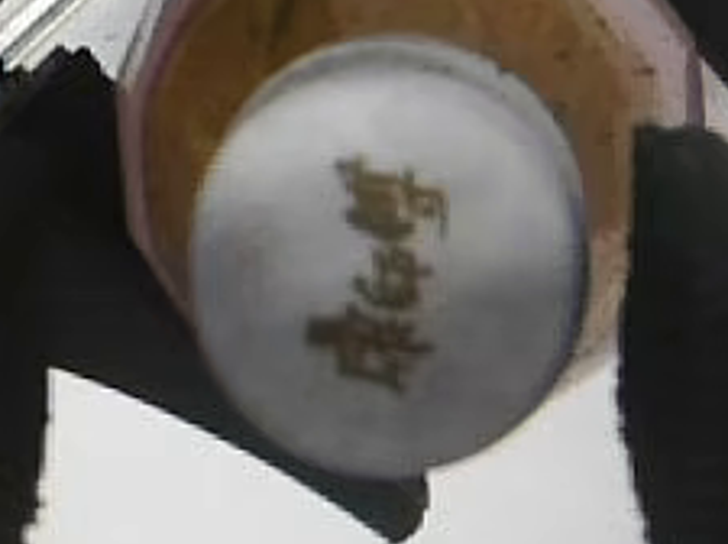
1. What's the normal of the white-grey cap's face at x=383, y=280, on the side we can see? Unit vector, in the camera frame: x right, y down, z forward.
(-0.06, 0.20, -0.98)
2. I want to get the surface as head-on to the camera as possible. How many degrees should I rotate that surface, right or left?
turn it right by 3°
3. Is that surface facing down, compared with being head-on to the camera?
yep
